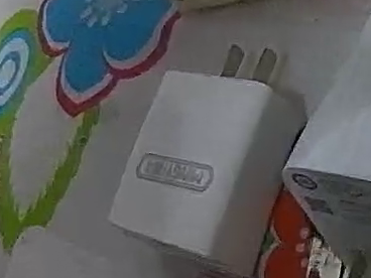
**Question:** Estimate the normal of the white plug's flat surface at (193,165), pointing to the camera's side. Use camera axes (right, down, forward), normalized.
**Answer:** [-0.56, -0.39, -0.73]

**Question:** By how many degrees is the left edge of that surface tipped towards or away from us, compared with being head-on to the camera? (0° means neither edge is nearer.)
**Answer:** 36° away

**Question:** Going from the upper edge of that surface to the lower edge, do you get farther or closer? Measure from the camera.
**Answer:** closer

